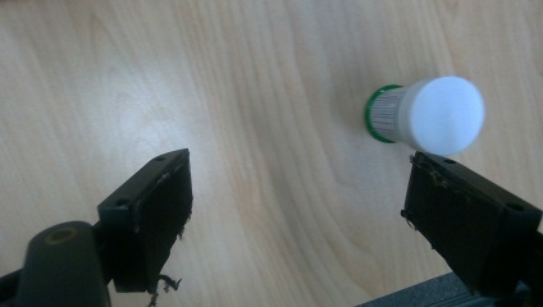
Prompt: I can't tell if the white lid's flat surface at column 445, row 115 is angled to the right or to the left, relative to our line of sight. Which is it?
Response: right

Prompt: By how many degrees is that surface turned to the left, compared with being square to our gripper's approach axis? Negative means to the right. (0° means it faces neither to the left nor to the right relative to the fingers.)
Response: -6

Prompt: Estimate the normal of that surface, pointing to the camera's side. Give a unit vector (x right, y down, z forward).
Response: (0.12, 0.11, -0.99)

